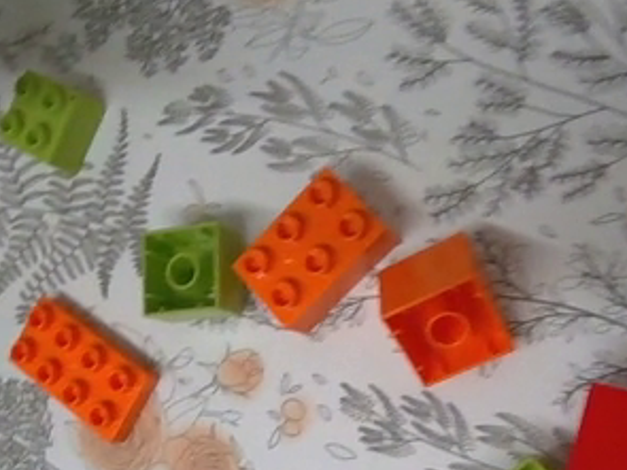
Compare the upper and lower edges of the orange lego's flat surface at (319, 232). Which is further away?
Upper.
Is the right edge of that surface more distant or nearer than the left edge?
Nearer.
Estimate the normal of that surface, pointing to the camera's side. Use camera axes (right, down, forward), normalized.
x=-0.35, y=-0.21, z=-0.92
